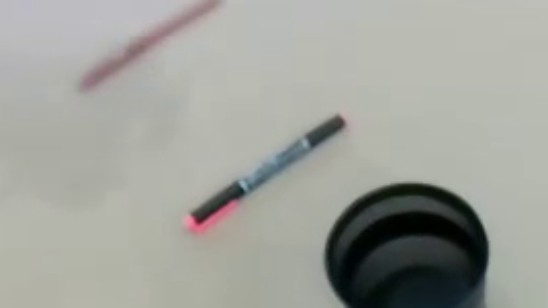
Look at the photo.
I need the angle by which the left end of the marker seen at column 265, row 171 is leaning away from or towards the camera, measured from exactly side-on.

7° towards

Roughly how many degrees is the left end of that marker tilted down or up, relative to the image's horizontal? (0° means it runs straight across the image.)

35° down

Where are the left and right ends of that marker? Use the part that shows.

column 188, row 227 and column 343, row 118

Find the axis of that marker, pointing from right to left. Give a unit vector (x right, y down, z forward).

[-0.81, 0.57, -0.15]

